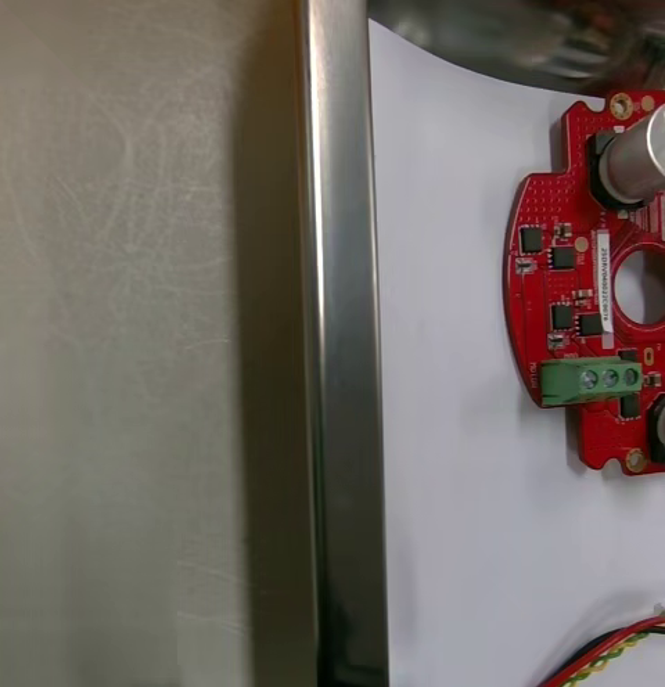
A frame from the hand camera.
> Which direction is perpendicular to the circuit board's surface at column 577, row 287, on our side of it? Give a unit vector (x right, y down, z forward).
(0.23, -0.13, -0.96)
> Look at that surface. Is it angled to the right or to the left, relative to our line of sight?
Right.
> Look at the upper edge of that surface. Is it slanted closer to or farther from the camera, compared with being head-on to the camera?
Farther.
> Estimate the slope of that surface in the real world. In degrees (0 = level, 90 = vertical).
7 deg.
